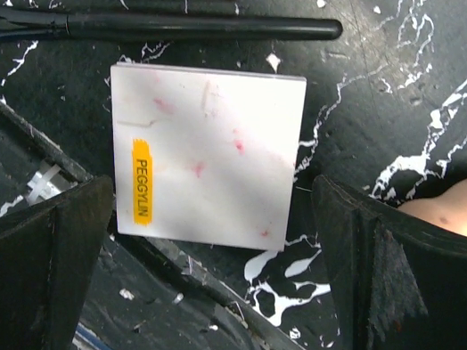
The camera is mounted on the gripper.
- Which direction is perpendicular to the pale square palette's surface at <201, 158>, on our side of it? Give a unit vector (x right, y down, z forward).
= [-0.07, 0.39, -0.92]
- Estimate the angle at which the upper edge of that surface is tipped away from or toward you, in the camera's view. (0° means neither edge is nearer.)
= Toward me by 21 degrees
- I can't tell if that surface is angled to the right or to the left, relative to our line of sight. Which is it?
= To the left
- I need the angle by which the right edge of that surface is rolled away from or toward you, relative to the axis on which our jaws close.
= Toward me by 6 degrees
